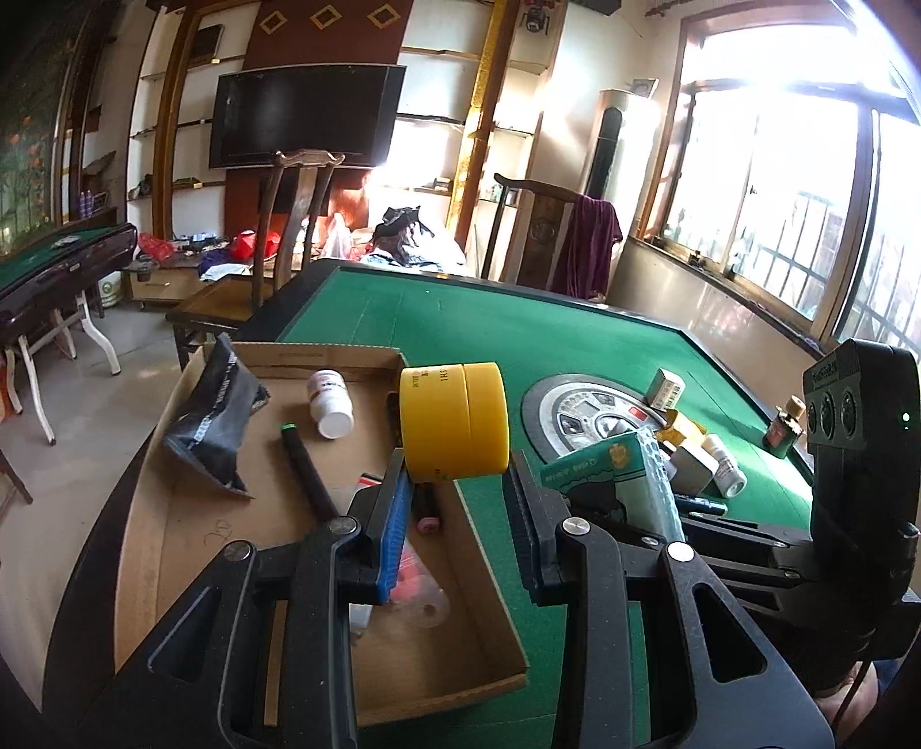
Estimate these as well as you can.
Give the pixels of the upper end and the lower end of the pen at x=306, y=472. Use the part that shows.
x=285, y=423 and x=330, y=520
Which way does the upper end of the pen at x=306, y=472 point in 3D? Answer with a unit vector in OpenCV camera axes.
(-0.60, -0.55, 0.59)
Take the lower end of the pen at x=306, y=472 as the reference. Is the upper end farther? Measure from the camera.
yep
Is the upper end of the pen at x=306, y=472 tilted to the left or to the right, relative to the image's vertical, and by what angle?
25° left
